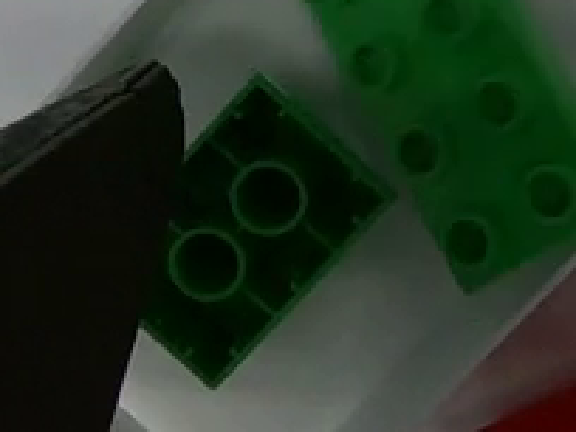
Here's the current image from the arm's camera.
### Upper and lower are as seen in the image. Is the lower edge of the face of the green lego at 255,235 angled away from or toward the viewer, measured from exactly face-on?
away

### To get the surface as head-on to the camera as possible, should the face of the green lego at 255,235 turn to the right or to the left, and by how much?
turn it right by 13 degrees

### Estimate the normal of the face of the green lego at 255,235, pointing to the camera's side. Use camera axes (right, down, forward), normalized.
(-0.18, 0.32, -0.93)

